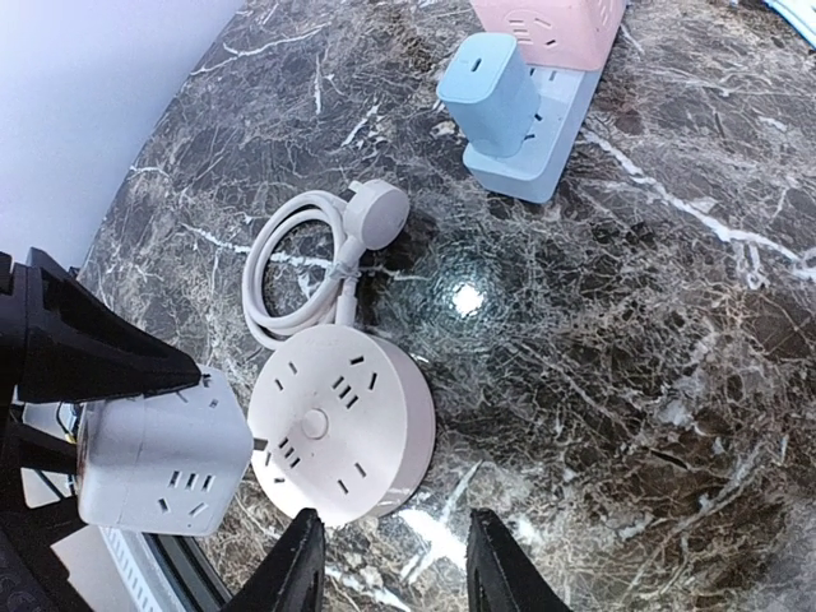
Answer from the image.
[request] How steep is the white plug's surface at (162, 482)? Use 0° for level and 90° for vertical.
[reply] 75 deg
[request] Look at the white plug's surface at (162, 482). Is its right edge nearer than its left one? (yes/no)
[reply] no
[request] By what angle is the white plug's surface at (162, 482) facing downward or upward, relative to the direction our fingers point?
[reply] down by 2 deg
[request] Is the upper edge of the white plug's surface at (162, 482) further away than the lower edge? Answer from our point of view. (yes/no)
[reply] no
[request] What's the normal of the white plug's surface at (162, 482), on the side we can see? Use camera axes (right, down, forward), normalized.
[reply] [0.55, 0.39, -0.74]
